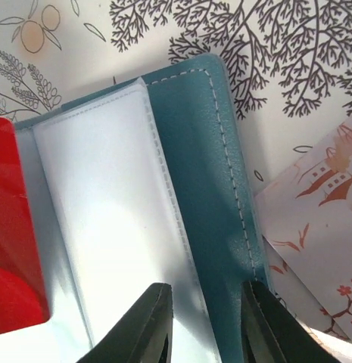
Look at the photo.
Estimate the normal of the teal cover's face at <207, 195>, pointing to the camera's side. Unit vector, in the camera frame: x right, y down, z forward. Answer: x=-0.42, y=0.19, z=-0.89
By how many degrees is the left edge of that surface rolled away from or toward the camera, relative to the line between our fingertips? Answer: away by 18°
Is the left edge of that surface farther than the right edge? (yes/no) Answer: yes
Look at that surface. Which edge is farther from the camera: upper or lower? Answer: lower
